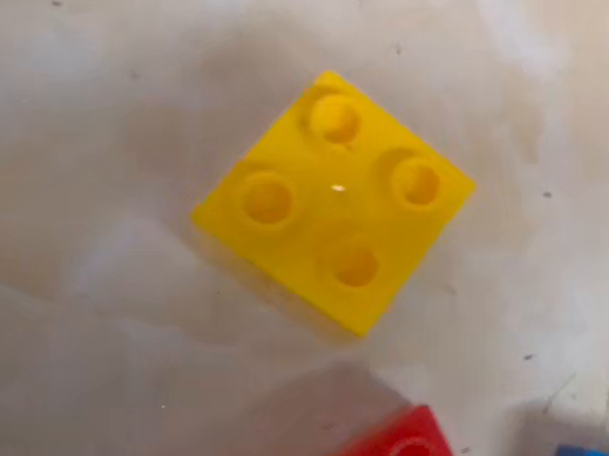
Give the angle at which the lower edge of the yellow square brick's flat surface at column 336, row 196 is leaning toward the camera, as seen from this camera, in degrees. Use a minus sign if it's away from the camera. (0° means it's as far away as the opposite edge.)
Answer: 11
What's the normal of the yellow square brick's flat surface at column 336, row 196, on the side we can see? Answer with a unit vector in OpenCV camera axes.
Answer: x=0.08, y=-0.15, z=-0.99
